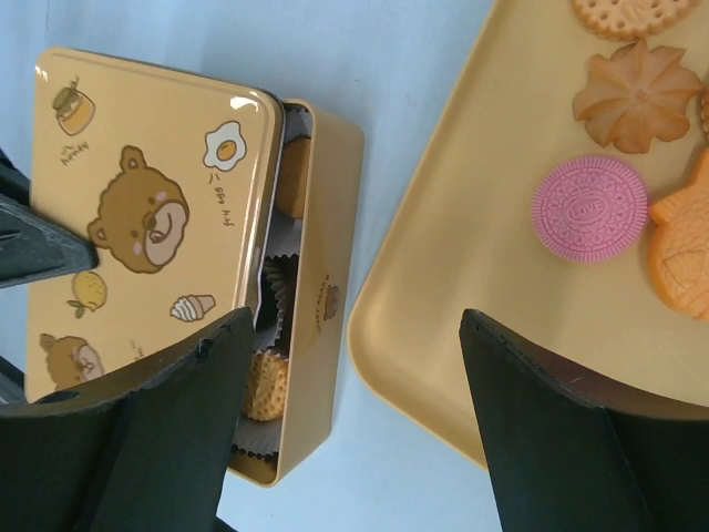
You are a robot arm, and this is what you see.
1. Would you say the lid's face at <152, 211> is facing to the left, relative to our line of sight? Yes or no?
Yes.
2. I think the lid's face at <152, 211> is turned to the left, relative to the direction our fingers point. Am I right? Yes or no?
Yes.
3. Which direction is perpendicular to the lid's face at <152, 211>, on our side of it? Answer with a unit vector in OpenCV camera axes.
(-0.34, 0.15, -0.93)
